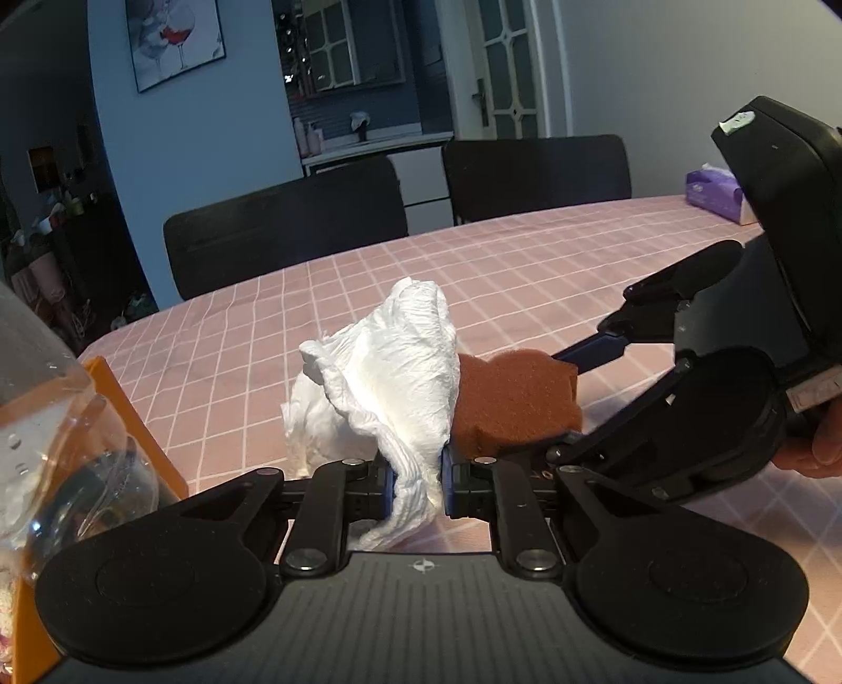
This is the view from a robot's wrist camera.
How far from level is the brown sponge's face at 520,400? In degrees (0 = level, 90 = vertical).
5°
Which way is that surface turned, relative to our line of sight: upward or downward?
Up
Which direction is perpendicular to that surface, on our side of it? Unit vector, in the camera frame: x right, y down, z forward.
(-0.18, -0.77, -0.62)
